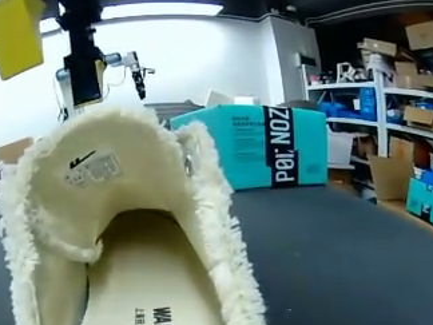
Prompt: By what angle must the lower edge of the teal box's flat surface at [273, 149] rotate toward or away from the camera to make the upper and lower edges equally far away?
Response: turn it 5 deg toward the camera

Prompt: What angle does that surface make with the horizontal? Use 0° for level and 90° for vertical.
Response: 89 deg

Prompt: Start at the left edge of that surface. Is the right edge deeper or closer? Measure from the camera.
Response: deeper

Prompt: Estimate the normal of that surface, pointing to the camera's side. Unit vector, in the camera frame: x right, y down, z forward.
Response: x=0.37, y=0.10, z=-0.92

